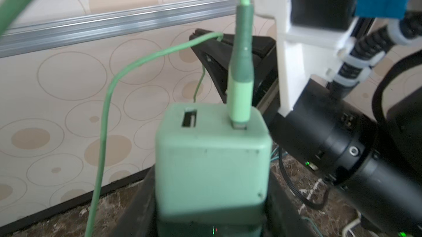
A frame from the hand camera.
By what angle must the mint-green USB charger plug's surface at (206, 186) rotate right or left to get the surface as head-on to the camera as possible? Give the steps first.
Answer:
Normal (right, down, forward): (0.02, 0.46, -0.89)
Result: 0°.
